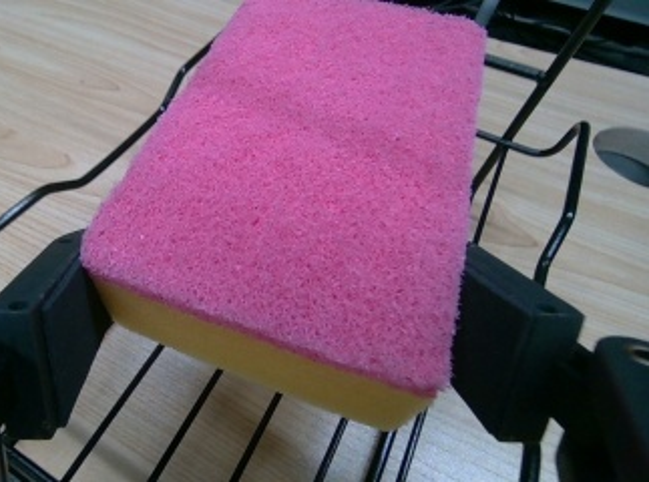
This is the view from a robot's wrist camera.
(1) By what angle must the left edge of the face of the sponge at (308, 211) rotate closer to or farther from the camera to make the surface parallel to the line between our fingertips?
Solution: Turn it 2 degrees closer to the camera
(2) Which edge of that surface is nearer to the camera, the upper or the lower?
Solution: Lower
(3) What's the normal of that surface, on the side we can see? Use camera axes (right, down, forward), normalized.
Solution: [0.16, -0.49, -0.86]
